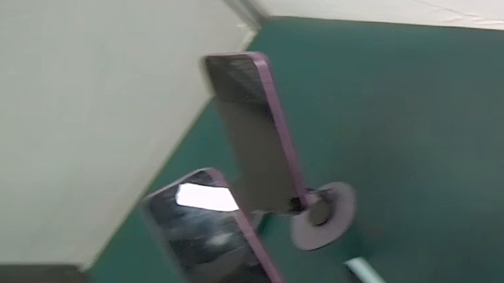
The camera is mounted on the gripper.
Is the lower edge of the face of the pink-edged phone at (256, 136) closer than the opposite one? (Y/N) N
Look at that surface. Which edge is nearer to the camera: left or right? The right edge.
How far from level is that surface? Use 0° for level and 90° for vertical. 53°.
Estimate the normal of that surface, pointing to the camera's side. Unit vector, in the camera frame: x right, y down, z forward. (-0.71, 0.30, -0.64)
